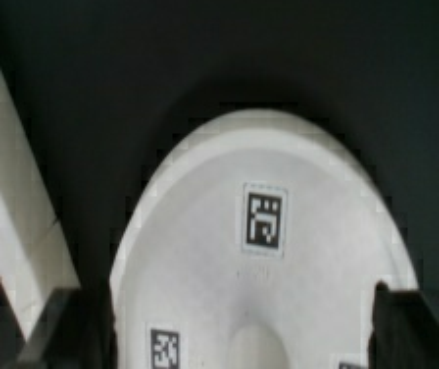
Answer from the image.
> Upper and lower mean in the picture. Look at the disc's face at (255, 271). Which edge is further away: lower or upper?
the lower edge
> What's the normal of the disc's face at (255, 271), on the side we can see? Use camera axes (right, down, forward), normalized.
(-0.11, 0.42, -0.90)
